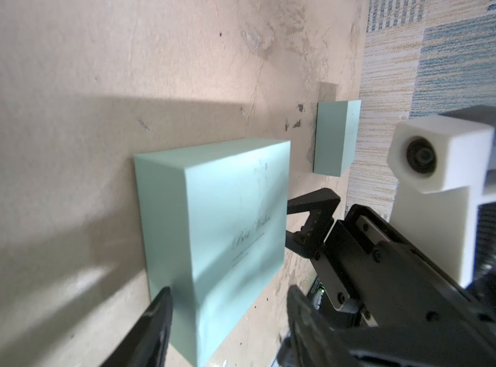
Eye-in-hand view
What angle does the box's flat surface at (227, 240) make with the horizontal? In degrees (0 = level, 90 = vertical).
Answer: 1 degree.
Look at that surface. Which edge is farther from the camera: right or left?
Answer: The right edge.
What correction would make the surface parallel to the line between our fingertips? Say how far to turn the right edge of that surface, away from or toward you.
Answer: Turn it toward me by 51 degrees.
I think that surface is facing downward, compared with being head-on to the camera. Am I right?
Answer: Yep.
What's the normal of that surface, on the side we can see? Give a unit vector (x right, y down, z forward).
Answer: (0.82, 0.16, -0.55)
